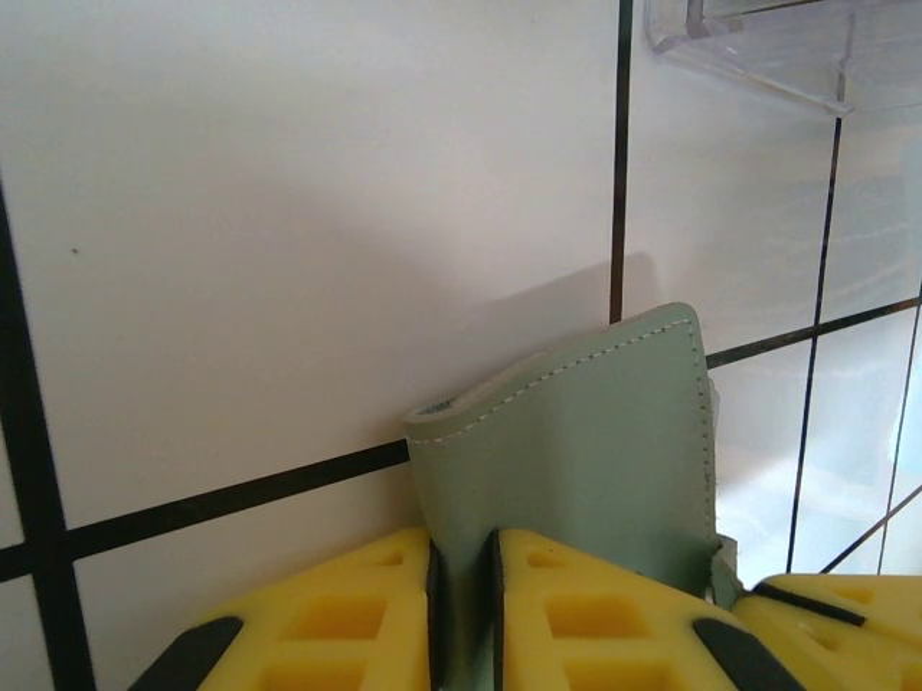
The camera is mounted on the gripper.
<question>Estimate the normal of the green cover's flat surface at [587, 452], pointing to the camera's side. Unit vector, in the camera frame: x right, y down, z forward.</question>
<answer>x=0.56, y=0.11, z=-0.82</answer>
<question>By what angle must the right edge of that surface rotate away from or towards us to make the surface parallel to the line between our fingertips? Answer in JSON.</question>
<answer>{"turn": "towards", "degrees": 34}</answer>
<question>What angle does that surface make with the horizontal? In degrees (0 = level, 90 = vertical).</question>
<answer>4 degrees.</answer>
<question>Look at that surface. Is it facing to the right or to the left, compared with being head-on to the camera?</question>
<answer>Right.</answer>
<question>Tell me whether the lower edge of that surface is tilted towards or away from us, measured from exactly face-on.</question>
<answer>Away.</answer>
